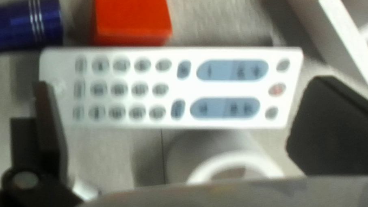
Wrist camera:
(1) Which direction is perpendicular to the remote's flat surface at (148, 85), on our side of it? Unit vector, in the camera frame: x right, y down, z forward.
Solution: [0.29, 0.36, -0.89]
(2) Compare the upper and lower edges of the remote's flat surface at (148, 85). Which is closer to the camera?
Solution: upper
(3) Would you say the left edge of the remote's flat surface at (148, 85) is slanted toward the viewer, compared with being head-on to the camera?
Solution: yep
